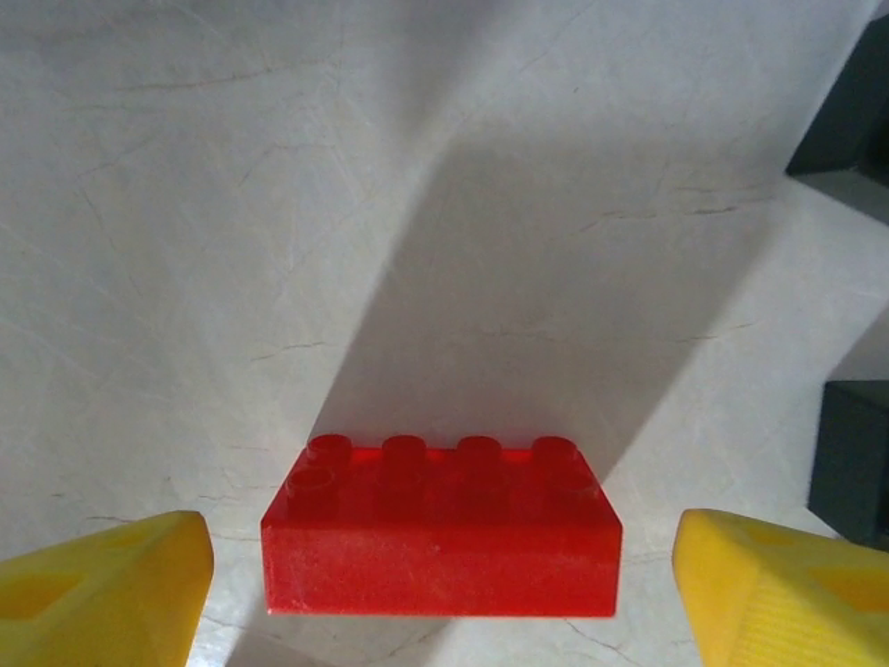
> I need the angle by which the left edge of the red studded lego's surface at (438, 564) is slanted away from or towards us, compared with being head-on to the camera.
away from us by 1 deg
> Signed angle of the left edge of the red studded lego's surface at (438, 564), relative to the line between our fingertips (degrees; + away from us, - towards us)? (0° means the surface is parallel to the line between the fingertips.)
1
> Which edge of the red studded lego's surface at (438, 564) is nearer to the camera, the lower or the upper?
the upper edge
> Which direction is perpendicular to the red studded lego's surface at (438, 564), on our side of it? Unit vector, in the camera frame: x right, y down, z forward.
(0.00, 0.22, -0.98)
